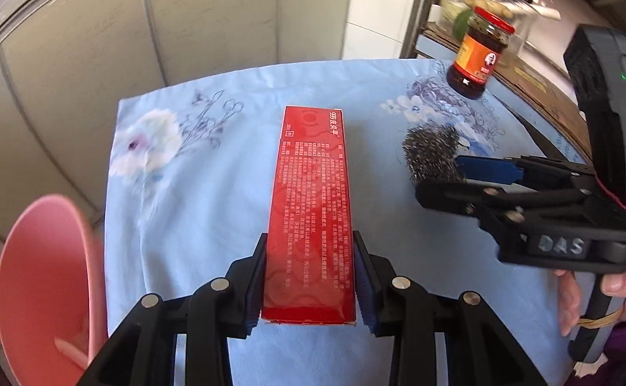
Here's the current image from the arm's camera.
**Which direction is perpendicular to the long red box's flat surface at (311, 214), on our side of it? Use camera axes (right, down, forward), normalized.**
x=0.08, y=-0.54, z=-0.84

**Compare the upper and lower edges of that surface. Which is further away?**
upper

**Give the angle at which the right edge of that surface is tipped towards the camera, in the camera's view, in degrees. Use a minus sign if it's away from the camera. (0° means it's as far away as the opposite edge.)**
-5

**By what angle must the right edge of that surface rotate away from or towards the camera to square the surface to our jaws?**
turn it 4 degrees towards the camera

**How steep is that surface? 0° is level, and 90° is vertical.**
1 degree

